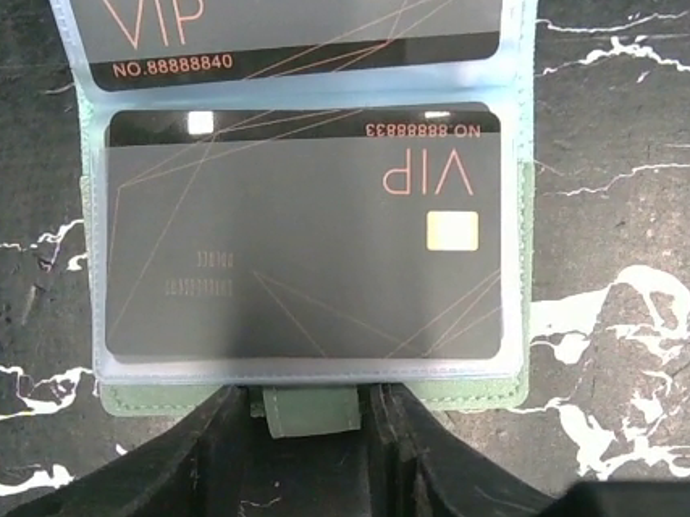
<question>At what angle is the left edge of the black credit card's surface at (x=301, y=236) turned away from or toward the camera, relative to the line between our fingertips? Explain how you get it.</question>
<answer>Normal (right, down, forward): (-0.03, 0.00, -1.00)
Line between the fingertips: (1.00, 0.01, 0.03)
Result: 4 degrees away from the camera</answer>
